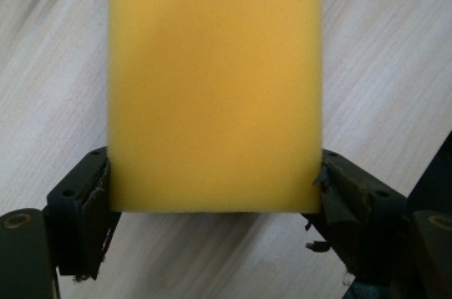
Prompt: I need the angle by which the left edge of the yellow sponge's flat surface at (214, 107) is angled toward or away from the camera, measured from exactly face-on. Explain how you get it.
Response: Normal (right, down, forward): [0.11, 0.02, -0.99]
Result: Toward by 4 deg.

